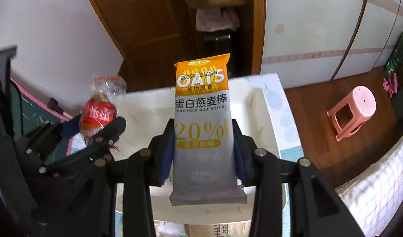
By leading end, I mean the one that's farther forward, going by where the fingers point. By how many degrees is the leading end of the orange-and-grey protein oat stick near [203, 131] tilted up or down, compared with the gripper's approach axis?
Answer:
Up by 45°.
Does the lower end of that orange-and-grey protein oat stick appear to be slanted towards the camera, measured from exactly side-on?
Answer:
Yes.
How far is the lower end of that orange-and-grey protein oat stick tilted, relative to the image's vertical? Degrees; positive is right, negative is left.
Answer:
2
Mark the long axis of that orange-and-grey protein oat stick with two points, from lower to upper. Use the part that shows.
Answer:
[205, 207] and [201, 54]
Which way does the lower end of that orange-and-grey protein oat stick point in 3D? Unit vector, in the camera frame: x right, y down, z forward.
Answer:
(0.02, 0.96, -0.30)
